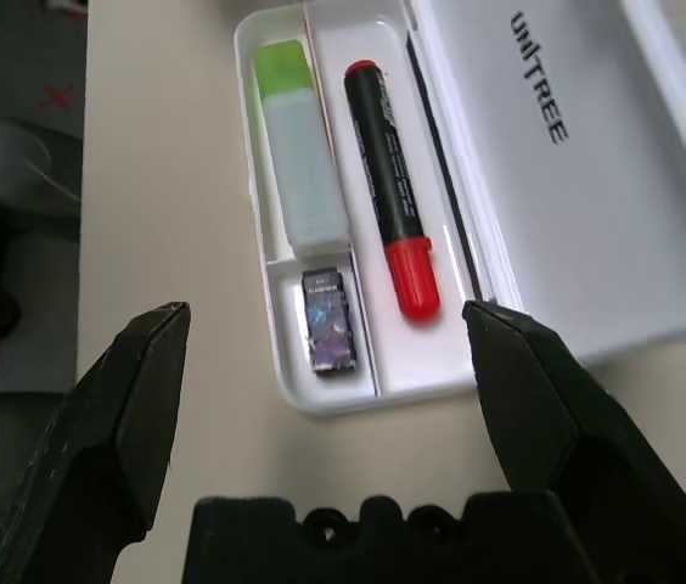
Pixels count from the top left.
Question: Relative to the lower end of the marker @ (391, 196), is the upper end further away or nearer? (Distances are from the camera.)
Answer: Further away.

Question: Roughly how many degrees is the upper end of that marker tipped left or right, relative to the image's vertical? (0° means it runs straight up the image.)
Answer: Left by 15 deg.

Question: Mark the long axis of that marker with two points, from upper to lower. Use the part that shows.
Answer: (356, 62) and (424, 321)

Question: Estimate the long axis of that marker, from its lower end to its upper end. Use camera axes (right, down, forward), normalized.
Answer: [-0.19, -0.94, 0.29]

